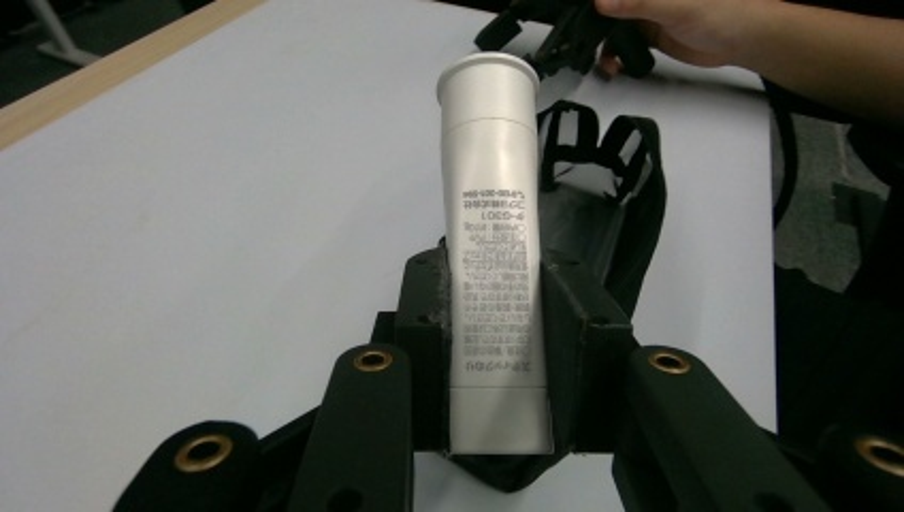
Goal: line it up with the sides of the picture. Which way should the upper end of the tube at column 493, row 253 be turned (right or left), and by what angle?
turn it 3° right
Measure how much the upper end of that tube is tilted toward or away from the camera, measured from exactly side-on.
22° away
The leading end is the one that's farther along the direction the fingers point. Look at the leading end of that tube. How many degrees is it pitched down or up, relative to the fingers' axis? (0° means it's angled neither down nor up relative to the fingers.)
54° up
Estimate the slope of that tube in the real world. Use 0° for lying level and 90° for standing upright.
22°
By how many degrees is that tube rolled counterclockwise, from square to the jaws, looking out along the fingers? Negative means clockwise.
2
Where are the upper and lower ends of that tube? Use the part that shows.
column 481, row 53 and column 504, row 453
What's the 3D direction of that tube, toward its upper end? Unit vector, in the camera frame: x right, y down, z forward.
[-0.03, -0.95, 0.32]
